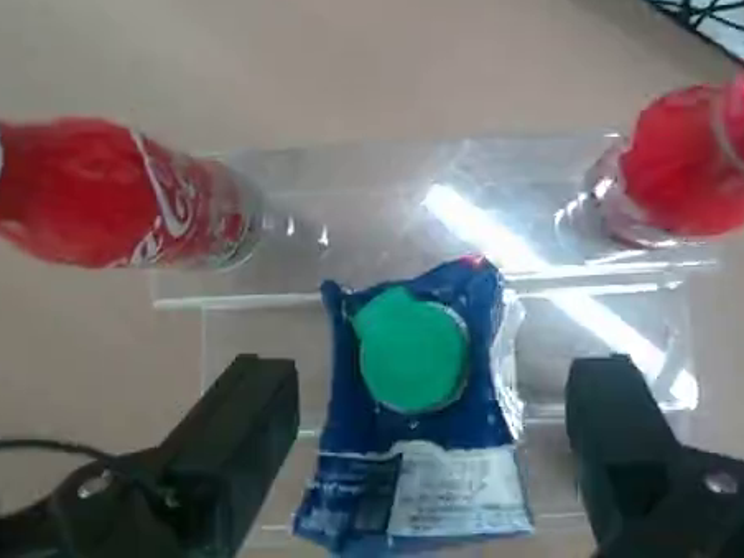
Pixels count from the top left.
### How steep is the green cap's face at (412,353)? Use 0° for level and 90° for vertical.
10 degrees.

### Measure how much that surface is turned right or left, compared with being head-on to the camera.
Left by 6 degrees.

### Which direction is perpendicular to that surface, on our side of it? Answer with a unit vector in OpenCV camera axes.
(-0.17, -0.16, -0.97)

